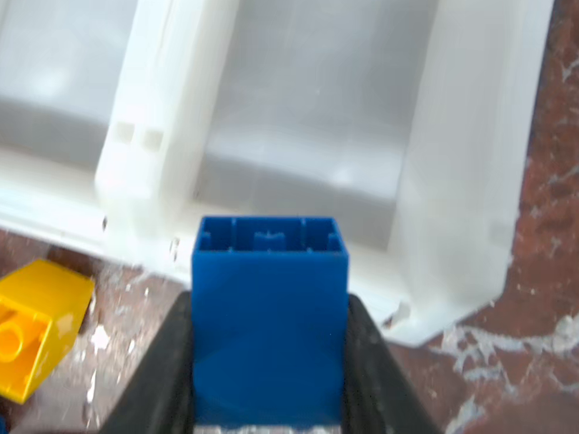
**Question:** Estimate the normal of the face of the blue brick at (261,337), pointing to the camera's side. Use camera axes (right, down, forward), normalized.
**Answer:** x=0.06, y=0.31, z=-0.95

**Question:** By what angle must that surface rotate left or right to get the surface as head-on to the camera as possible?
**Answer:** 0 deg

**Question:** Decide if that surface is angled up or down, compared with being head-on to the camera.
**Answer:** down

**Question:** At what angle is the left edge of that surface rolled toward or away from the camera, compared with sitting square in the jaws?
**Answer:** away from the camera by 1 deg

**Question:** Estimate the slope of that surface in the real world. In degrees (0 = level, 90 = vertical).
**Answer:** 6 deg

